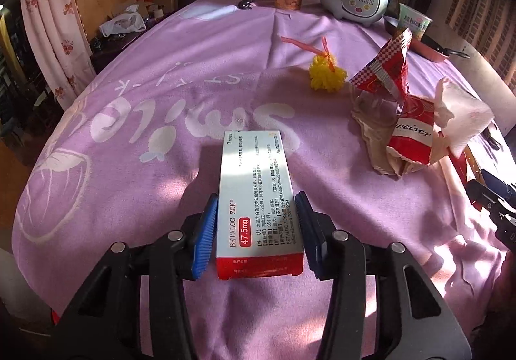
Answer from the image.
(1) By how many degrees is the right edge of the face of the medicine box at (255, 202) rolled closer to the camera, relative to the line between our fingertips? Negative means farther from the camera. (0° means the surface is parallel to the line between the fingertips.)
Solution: 0
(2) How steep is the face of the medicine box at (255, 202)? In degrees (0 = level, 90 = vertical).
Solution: 15 deg
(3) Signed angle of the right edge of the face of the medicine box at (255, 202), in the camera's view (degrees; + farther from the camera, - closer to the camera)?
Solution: 0
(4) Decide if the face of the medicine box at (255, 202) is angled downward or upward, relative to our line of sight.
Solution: up
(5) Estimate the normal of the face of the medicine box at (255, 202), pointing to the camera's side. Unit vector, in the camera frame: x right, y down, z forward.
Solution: [0.01, -0.66, -0.75]
